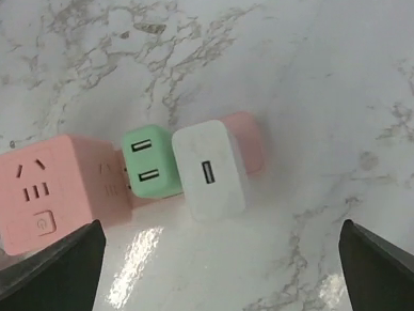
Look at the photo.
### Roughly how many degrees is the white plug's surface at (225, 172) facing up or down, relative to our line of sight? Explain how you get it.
Normal (right, down, forward): (-0.21, -0.11, -0.97)
Result: Up by 4°

